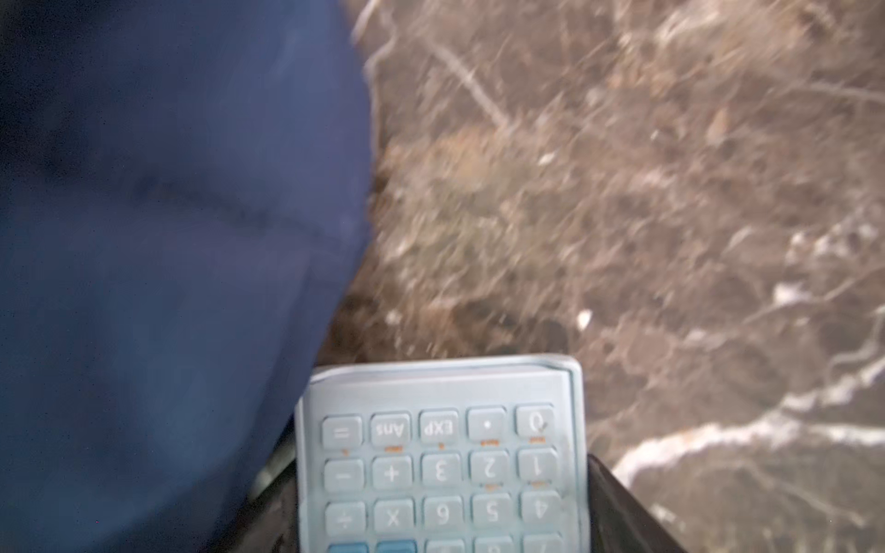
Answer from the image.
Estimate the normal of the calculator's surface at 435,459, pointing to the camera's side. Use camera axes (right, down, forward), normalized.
x=0.06, y=-0.10, z=-0.99
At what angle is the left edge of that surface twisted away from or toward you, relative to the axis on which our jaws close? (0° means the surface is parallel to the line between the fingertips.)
2 deg toward
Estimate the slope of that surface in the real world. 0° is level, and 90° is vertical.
4 deg
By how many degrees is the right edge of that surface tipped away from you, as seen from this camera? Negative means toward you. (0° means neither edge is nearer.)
2
